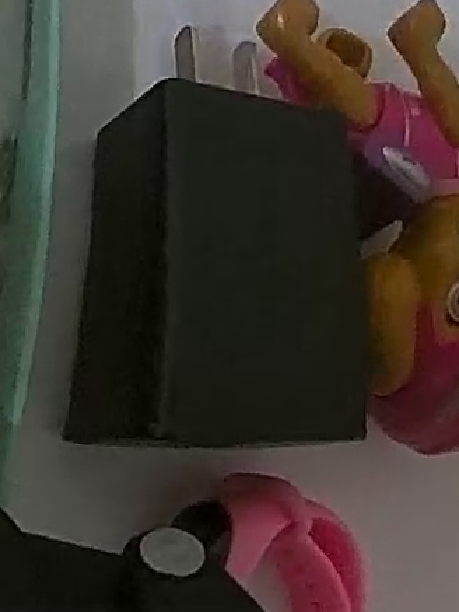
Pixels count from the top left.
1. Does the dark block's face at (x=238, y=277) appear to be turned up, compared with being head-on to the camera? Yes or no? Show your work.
Normal (right, down, forward): x=0.55, y=-0.16, z=-0.82
Result: Yes.
